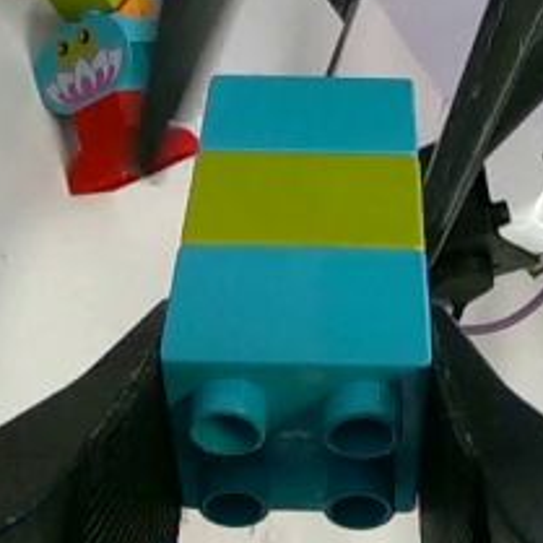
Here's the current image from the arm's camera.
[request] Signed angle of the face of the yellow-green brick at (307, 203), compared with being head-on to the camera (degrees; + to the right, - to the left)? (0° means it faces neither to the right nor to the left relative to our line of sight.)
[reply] 0
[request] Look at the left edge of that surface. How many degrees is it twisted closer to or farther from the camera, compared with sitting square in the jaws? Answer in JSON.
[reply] {"direction": "closer", "degrees": 1}
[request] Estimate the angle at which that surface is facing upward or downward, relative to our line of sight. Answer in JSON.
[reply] {"direction": "up", "degrees": 48}
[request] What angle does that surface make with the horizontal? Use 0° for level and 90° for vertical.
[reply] 56 degrees.
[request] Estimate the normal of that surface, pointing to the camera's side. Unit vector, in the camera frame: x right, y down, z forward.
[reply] [-0.02, -0.70, -0.71]
